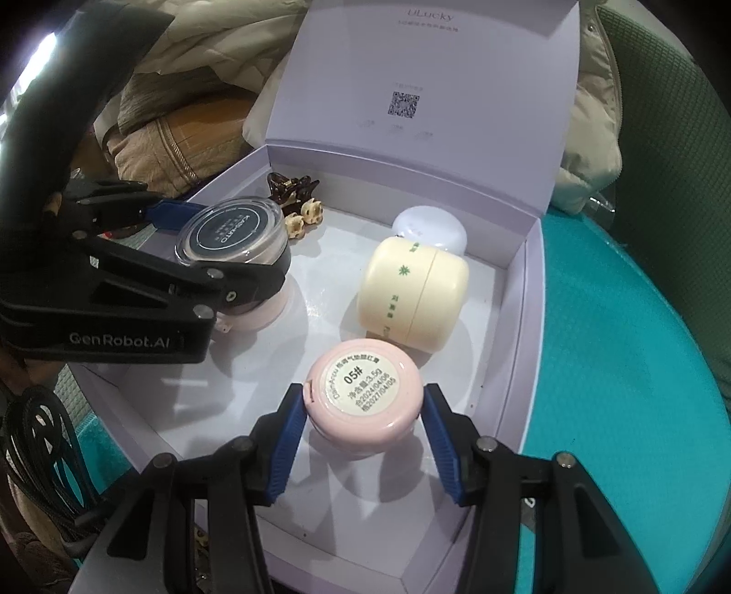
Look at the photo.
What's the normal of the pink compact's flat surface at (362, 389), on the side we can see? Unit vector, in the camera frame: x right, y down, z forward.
x=0.00, y=-0.67, z=-0.74

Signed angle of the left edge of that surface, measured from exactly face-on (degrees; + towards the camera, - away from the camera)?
-1

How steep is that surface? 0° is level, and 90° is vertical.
8°

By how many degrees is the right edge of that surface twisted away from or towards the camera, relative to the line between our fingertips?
Towards by 1°

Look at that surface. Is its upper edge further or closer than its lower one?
Further

